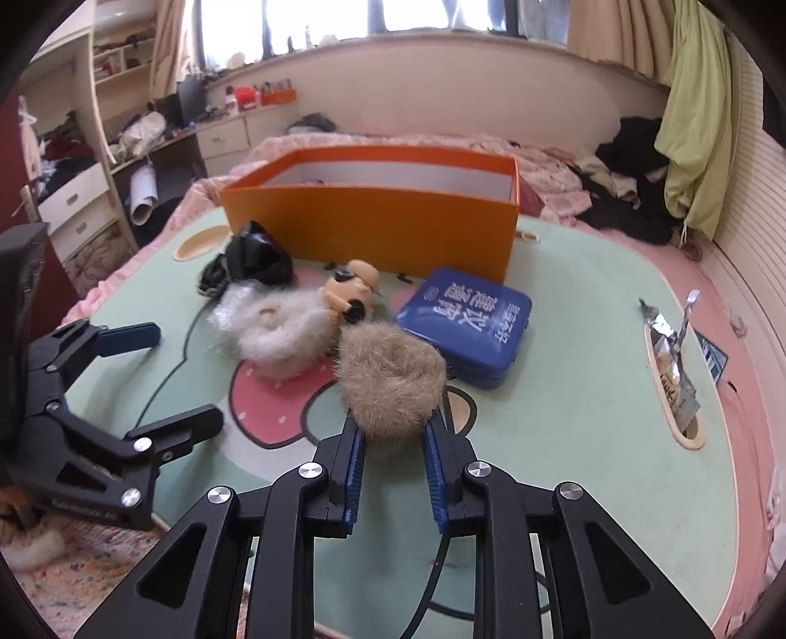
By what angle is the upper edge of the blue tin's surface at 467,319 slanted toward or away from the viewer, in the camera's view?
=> 46° away from the viewer
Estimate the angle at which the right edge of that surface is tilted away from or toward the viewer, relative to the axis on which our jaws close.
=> 2° toward the viewer
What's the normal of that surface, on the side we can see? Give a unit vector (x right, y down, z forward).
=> [-0.03, -0.71, -0.70]
